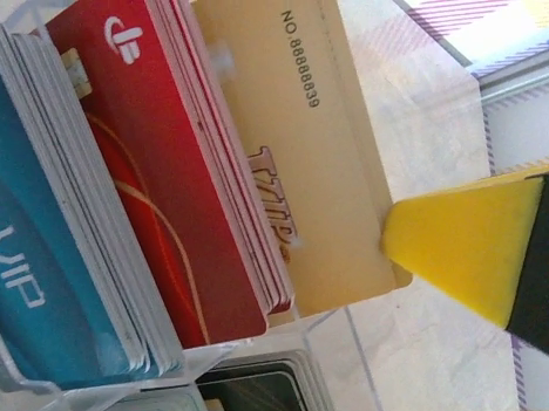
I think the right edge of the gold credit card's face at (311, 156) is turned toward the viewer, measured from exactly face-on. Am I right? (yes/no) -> no
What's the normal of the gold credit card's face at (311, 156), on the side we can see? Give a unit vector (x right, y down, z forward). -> (0.09, 0.00, -1.00)
